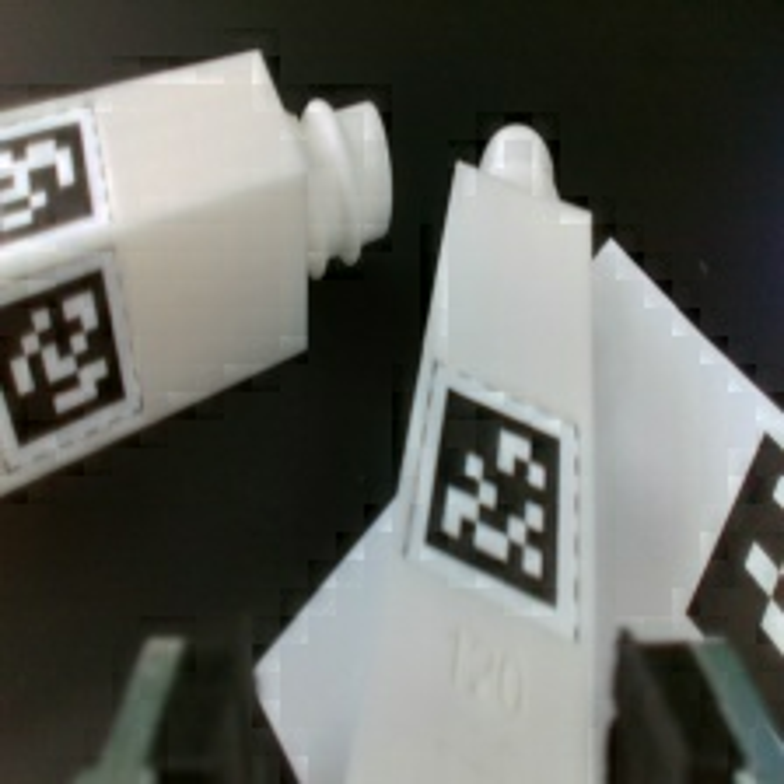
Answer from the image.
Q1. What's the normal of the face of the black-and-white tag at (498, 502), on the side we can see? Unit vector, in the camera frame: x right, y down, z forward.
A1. x=0.10, y=-0.71, z=-0.70

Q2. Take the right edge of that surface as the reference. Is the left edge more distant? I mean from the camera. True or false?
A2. false

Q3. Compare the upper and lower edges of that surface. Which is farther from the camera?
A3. the upper edge

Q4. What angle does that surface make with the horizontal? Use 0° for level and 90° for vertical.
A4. 0 degrees

